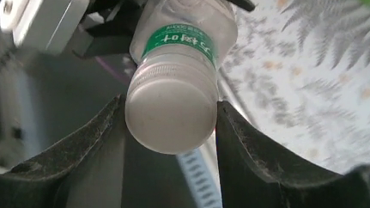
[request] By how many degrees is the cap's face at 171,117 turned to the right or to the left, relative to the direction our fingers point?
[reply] To the left by 1°.
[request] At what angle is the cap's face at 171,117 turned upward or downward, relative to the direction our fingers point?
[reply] Upward by 27°.
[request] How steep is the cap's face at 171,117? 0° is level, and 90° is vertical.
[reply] 53°.
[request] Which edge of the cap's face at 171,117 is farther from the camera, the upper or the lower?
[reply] The lower edge.
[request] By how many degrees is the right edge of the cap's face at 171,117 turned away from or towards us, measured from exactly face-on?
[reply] Towards us by 2°.
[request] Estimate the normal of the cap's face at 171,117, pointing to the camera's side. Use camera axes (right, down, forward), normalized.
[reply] (0.01, 0.50, -0.87)
